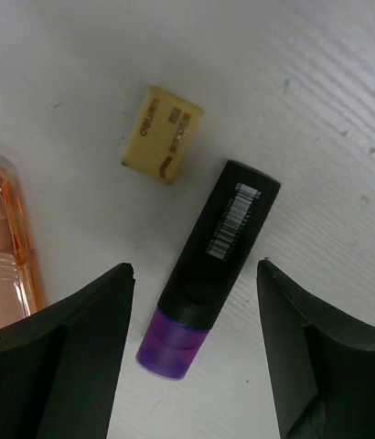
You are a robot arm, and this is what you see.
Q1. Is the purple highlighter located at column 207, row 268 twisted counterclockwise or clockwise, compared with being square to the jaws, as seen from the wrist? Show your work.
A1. Ends: upper column 256, row 170; lower column 155, row 373
Axis, lower to upper (right, down, forward): (0.41, -0.88, -0.25)
Fingers: (0.03, -0.76, 0.65)
Result: CW

